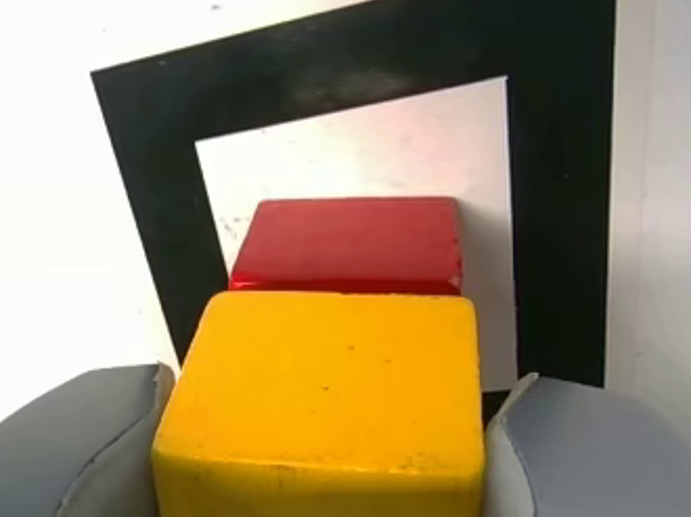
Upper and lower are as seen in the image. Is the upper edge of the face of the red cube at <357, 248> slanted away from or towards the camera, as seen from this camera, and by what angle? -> away by 66°
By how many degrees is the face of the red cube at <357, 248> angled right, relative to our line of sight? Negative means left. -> 0
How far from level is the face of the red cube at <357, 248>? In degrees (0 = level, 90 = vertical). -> 90°
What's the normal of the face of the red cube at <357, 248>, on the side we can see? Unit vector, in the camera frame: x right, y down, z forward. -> [0.00, -0.91, -0.42]
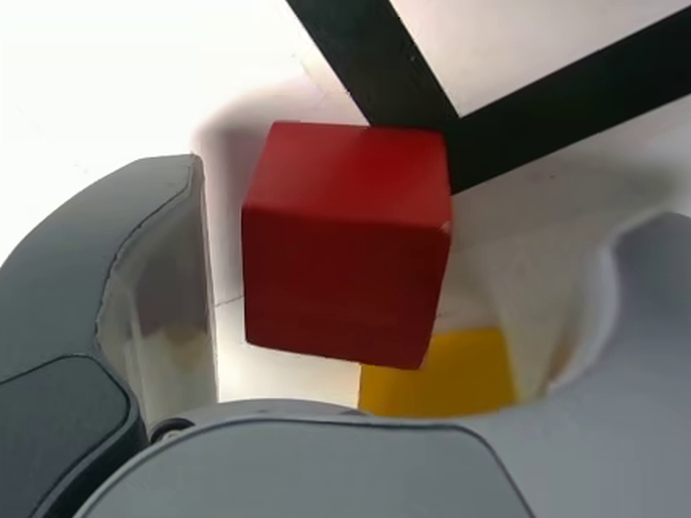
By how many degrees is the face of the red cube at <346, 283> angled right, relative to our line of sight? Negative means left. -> -7
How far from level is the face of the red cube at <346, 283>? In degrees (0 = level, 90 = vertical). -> 7°
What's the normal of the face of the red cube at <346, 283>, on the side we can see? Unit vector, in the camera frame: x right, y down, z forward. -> [-0.10, 0.52, -0.85]
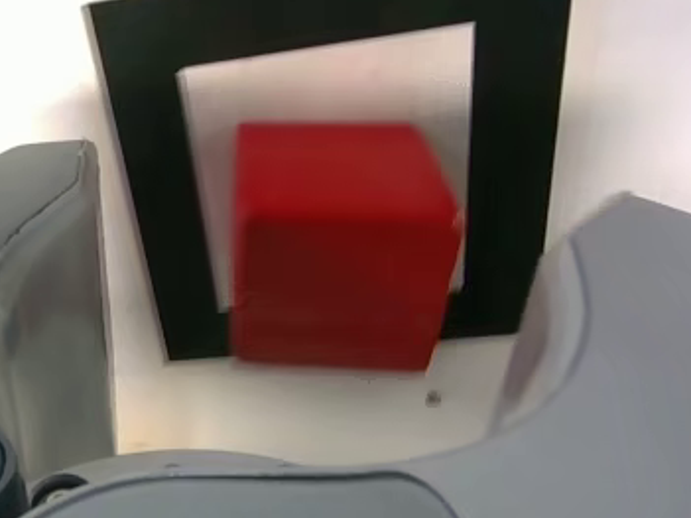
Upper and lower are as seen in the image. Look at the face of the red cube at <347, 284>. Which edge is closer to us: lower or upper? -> upper
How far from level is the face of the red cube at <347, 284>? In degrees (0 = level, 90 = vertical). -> 3°
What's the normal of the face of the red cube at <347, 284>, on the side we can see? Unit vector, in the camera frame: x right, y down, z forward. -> [0.10, 0.62, -0.77]
